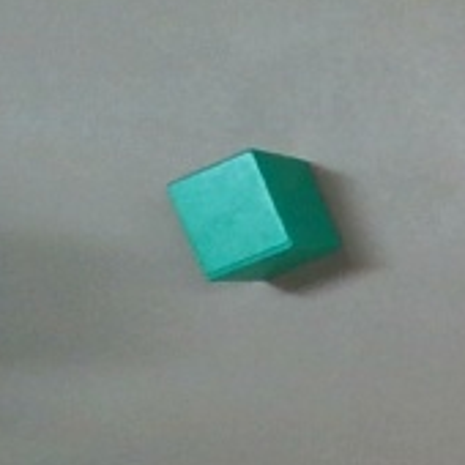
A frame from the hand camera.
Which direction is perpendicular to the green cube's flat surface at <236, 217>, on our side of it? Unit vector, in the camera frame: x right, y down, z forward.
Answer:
x=-0.53, y=-0.02, z=-0.85
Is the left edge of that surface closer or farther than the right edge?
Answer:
farther
